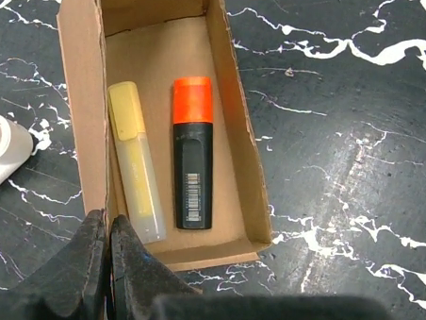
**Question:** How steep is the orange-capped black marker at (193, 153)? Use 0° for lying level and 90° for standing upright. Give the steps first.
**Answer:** Ends: upper (195, 77); lower (192, 229)
Axis, lower to upper (right, down, forward): x=0.01, y=-1.00, z=0.06
Up: x=0.01, y=-0.15, z=-0.99
Result: 5°

